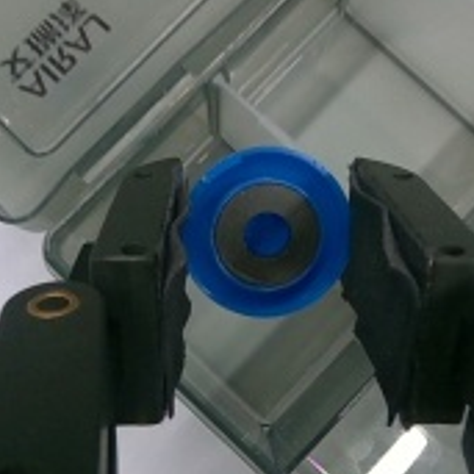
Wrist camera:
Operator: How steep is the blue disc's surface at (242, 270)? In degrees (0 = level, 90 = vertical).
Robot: 14°.
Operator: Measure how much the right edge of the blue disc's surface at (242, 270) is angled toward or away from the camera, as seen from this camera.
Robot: Away by 1°.
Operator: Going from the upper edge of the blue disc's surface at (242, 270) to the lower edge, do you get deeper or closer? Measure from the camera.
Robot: Deeper.
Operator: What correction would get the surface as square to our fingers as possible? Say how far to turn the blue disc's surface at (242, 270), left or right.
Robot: 0°.
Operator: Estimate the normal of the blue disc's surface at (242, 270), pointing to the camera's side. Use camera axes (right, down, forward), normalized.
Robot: [0.01, 0.15, -0.99]
